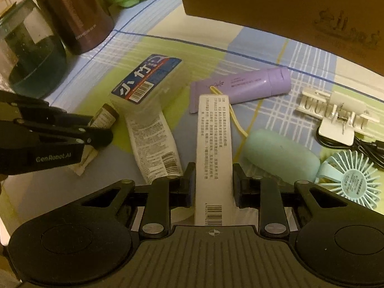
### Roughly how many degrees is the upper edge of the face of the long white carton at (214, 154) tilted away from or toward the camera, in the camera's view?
27 degrees away from the camera

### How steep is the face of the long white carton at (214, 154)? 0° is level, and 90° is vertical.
8 degrees

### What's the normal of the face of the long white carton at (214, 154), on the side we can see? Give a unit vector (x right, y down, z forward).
(-0.10, -0.50, -0.86)

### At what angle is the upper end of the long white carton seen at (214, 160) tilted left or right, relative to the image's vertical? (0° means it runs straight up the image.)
2 degrees left

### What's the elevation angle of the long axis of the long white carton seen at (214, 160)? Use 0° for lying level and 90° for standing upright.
5 degrees

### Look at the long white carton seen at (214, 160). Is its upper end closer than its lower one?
No

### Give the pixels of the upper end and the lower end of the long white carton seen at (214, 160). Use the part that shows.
(212, 94) and (217, 225)

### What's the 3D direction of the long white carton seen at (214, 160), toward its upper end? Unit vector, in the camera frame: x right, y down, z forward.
(0.03, -0.87, 0.50)

